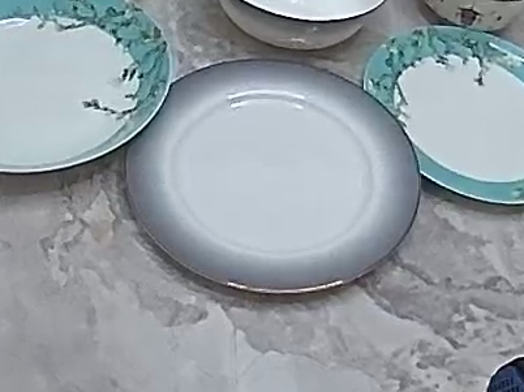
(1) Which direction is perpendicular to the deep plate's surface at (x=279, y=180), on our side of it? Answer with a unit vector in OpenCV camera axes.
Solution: [0.13, -0.61, -0.78]
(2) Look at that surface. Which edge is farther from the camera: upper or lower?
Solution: Upper
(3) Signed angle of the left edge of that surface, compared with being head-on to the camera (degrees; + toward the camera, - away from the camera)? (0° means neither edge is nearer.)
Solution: 11
